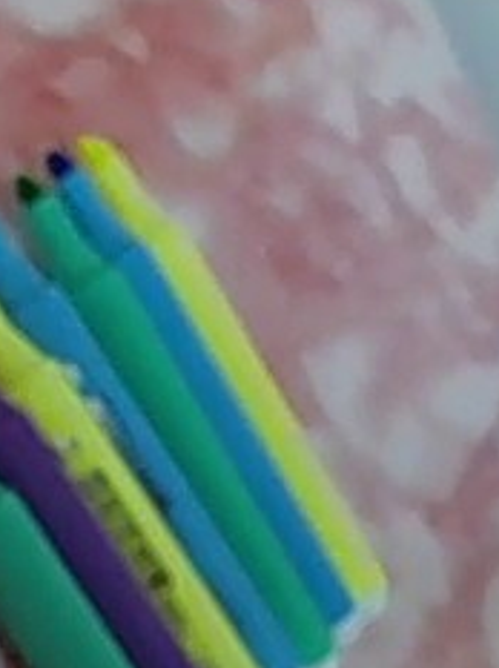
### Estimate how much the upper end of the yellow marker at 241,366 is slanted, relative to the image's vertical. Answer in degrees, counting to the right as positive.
-31

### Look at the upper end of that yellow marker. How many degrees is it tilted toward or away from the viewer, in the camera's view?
toward by 6 deg

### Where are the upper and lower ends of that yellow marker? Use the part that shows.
98,130 and 385,605

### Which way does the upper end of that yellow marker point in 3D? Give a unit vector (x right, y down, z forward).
(-0.51, -0.85, -0.09)

